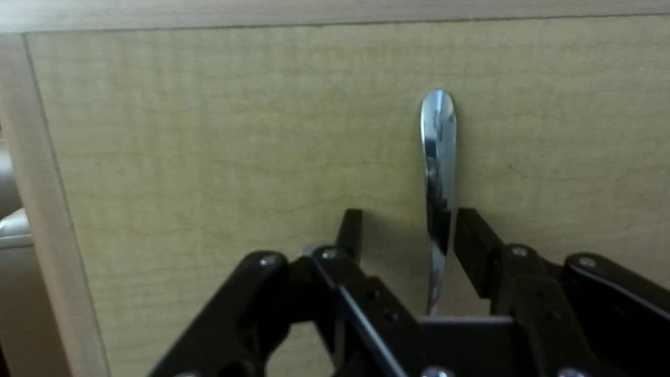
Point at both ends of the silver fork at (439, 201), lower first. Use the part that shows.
(437, 315) and (441, 89)
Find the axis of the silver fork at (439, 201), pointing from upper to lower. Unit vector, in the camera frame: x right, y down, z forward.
(0.07, 0.95, 0.31)
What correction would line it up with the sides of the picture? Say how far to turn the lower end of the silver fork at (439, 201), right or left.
turn it right by 1 degree
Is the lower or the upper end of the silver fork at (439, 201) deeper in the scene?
lower
